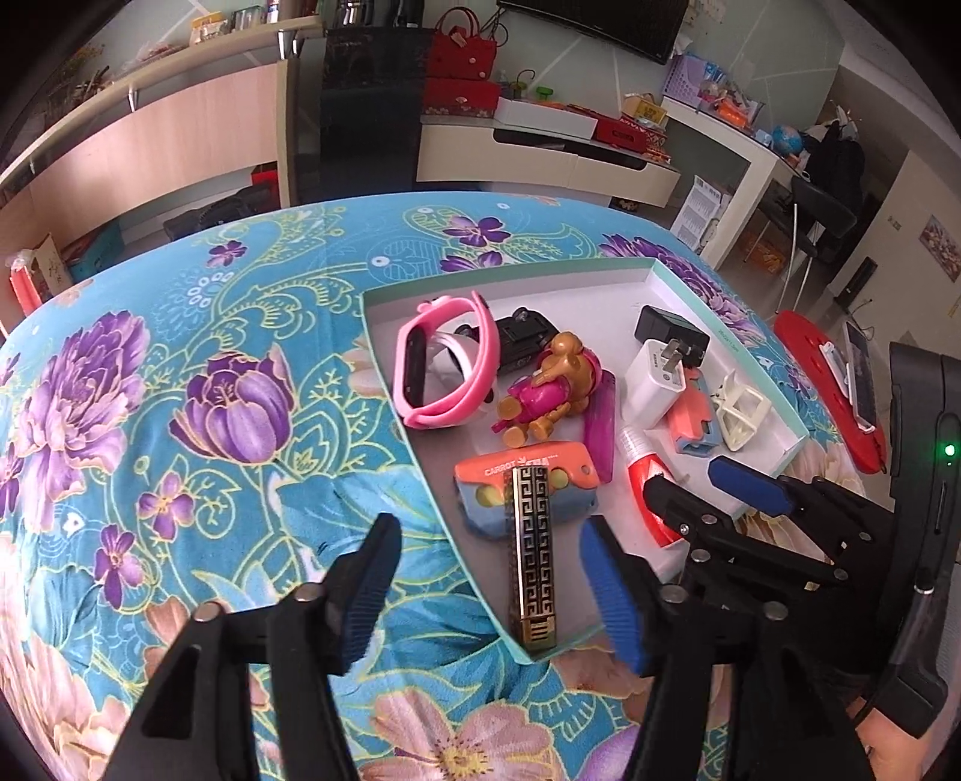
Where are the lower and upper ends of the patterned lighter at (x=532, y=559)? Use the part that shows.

(x=532, y=654) and (x=530, y=464)

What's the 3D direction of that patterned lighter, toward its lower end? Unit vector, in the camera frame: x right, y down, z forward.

(0.01, 0.95, -0.30)

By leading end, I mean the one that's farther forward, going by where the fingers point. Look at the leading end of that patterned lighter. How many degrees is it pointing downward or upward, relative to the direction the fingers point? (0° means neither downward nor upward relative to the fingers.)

62 degrees up

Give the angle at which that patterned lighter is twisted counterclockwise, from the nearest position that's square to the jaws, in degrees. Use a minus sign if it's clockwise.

1

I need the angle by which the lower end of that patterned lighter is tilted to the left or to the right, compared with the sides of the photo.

0 degrees

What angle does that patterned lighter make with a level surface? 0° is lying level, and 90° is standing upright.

20 degrees

